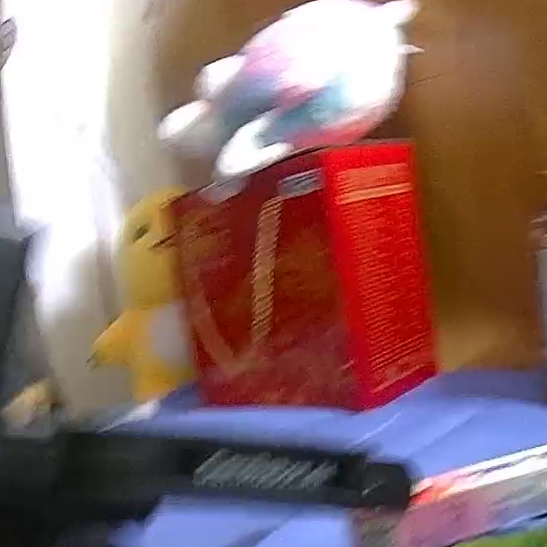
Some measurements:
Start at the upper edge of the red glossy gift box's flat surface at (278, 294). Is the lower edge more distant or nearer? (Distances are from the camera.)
More distant

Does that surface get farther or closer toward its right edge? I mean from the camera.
Closer

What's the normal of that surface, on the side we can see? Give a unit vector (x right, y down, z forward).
[-0.70, 0.19, -0.69]

